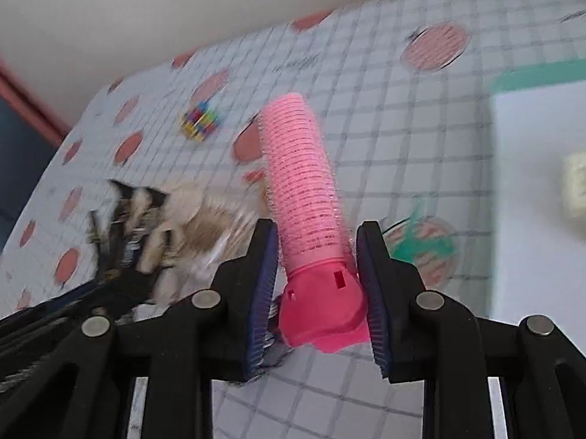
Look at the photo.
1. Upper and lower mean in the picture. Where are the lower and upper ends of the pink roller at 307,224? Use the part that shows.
333,351 and 283,95
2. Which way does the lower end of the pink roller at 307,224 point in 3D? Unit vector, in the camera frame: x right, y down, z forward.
x=0.15, y=0.87, z=-0.47
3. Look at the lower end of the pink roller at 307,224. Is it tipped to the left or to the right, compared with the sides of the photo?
Right.
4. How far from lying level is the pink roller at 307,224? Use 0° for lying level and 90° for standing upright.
8°.
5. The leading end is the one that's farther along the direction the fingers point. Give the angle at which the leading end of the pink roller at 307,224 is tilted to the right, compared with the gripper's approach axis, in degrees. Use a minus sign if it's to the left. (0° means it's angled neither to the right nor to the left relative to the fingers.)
-12
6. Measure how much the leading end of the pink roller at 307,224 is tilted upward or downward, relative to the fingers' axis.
Up by 34°.
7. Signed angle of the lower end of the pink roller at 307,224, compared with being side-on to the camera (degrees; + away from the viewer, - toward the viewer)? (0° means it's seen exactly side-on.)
-31
